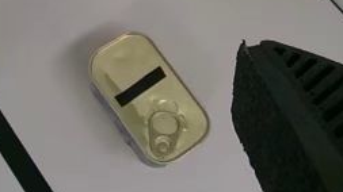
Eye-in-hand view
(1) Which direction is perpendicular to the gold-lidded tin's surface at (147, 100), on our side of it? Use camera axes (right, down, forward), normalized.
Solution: (0.15, -0.24, -0.96)
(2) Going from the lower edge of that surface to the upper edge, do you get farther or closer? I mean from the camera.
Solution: farther
